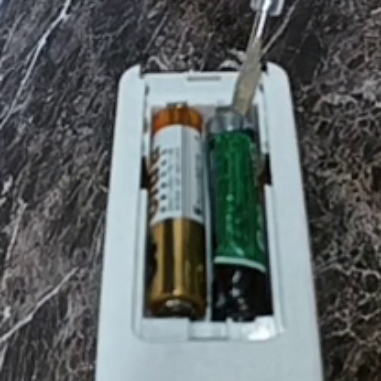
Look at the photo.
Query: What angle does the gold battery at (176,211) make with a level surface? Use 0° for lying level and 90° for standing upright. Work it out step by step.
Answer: Ends: upper (177,105); lower (176,317)
Axis, lower to upper (right, down, forward): (-0.01, -0.82, 0.57)
Up: (-0.59, -0.45, -0.67)
Result: 0 degrees
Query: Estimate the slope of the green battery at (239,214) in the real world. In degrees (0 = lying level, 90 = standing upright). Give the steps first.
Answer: Ends: upper (234,108); lower (243,319)
Axis, lower to upper (right, down, forward): (0.01, -0.82, 0.57)
Up: (-0.59, -0.45, -0.67)
Result: 1 degree
